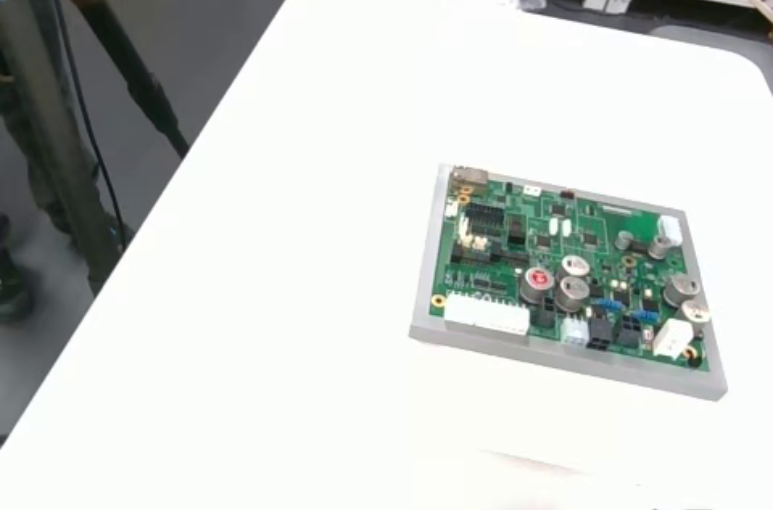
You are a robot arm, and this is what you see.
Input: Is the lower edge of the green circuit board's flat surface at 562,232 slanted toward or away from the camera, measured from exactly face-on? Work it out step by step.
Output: Normal (right, down, forward): [0.11, -0.67, -0.73]
Result: toward the camera
